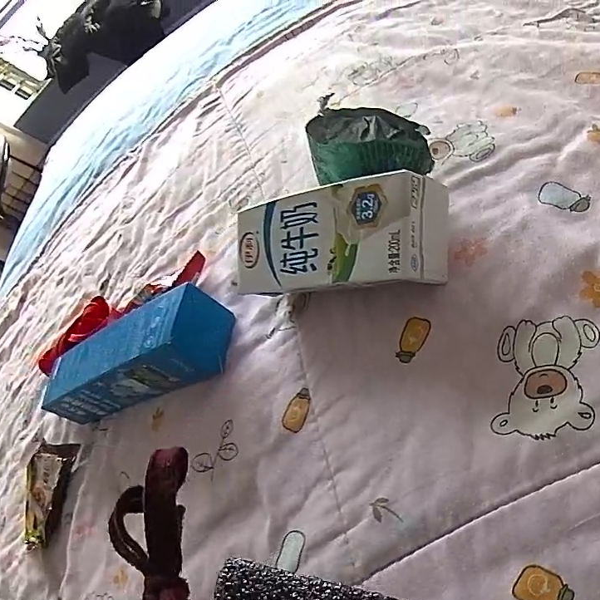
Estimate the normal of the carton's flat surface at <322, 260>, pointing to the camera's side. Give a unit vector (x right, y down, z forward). (-0.68, -0.01, -0.73)
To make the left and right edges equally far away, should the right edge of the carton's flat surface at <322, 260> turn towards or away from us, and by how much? Turn it 40 deg away from us.
